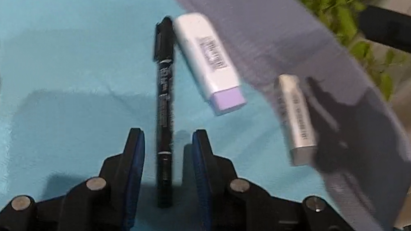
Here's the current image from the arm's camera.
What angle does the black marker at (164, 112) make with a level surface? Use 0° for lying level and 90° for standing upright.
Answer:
0°.
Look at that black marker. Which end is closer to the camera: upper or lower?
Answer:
Lower.
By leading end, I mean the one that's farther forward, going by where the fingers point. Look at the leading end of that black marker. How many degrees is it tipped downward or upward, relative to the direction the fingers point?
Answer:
Up by 39°.
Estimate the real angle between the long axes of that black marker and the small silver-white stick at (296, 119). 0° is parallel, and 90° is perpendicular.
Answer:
5°.
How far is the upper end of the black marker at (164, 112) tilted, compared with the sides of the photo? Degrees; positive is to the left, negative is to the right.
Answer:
0
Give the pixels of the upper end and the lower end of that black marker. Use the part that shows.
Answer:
(163, 16) and (165, 208)
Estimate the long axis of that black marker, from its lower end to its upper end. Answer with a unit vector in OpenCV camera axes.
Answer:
(-0.09, -0.90, 0.43)
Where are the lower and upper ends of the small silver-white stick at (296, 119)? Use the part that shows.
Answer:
(305, 165) and (285, 73)
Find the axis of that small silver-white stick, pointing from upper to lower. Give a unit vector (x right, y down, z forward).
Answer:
(0.09, 0.93, -0.35)
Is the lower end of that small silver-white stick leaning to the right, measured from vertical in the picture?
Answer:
Yes.
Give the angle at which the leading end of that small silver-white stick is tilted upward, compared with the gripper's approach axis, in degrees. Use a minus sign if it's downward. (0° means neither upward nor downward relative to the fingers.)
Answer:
44
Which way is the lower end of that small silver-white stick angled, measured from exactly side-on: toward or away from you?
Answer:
Toward.
